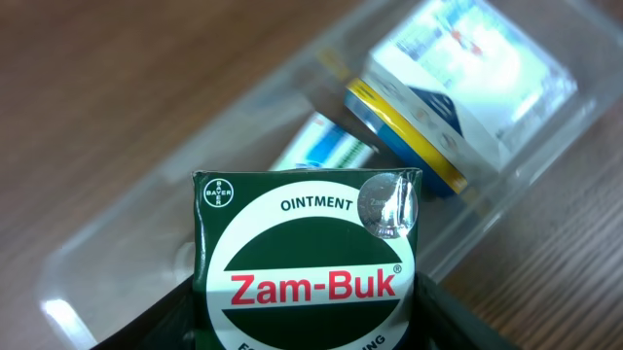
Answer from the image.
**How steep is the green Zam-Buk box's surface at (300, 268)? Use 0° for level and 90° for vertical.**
12°

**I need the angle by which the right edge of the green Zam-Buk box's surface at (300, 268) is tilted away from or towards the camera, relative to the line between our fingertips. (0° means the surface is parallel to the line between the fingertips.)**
6° away from the camera

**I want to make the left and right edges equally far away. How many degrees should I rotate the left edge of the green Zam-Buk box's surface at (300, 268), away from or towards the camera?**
turn it 4° away from the camera

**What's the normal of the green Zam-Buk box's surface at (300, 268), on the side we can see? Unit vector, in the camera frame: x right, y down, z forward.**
x=0.10, y=-0.05, z=-0.99

